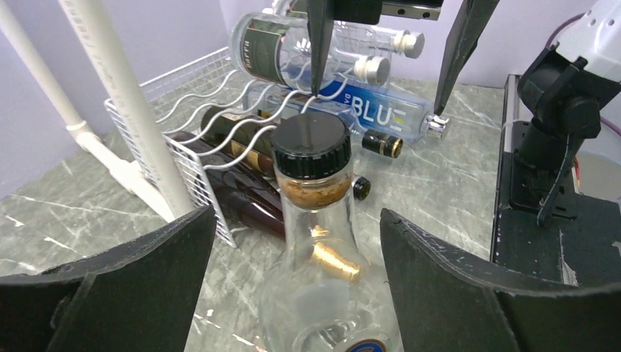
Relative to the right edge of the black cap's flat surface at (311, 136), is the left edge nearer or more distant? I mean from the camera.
More distant.
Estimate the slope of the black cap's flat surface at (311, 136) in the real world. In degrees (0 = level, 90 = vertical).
6 degrees.
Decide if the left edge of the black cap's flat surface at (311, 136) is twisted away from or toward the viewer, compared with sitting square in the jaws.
Away from the viewer.
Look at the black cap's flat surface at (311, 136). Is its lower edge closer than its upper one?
Yes.
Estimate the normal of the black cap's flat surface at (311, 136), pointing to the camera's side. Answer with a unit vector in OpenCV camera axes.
[-0.19, -0.70, -0.69]
